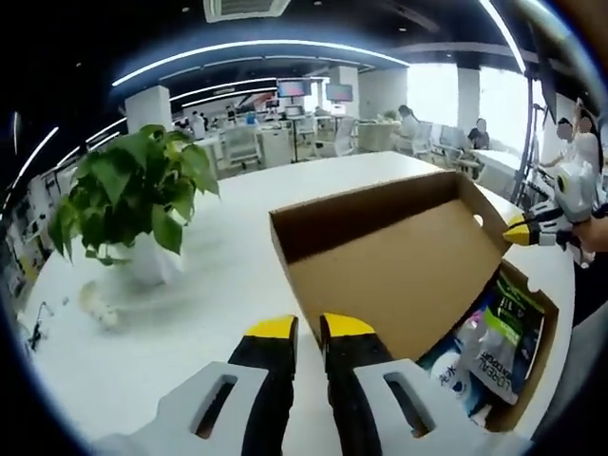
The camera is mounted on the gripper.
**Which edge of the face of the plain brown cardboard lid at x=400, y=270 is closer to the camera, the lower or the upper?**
Lower.

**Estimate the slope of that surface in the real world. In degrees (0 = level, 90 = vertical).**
21°.

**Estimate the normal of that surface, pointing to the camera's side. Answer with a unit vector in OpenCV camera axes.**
[0.02, -0.59, -0.80]

